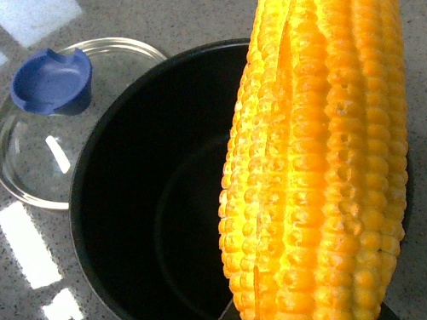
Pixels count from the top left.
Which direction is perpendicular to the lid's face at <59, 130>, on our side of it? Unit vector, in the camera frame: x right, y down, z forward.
(-0.23, -0.47, -0.85)
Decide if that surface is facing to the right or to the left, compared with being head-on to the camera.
left
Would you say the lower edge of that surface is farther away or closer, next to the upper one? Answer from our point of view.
closer
